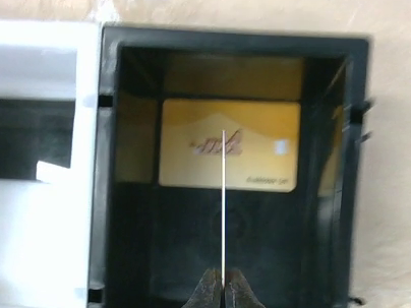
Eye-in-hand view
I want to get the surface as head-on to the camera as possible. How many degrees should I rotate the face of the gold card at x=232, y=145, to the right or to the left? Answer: turn it 4° to the right
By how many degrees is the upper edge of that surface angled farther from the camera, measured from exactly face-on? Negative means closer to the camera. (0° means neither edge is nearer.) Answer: 7
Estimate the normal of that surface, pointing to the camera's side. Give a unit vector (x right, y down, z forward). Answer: (-0.14, -0.10, -0.99)
